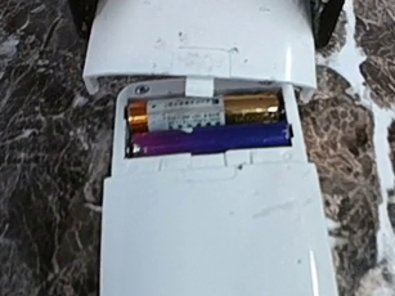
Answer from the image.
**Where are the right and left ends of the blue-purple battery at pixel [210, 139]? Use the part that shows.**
[290, 133] and [131, 148]

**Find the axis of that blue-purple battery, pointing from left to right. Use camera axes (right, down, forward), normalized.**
x=0.99, y=-0.10, z=-0.02

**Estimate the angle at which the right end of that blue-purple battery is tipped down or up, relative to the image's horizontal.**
6° up

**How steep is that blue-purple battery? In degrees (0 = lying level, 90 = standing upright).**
0°

